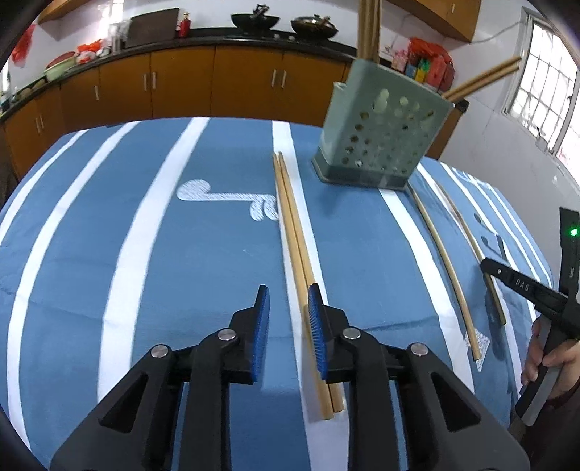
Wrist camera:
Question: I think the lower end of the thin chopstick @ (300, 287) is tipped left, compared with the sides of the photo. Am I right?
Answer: No

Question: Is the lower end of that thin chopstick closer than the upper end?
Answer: Yes

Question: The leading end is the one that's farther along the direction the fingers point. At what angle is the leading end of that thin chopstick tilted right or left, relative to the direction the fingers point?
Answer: Left by 10 deg

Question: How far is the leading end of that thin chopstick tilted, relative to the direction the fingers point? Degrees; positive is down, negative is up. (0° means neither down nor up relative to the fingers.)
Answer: -37

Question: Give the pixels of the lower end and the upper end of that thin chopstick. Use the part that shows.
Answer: (325, 419) and (275, 153)

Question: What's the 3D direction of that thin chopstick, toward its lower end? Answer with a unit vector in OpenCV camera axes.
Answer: x=0.15, y=0.78, z=-0.61

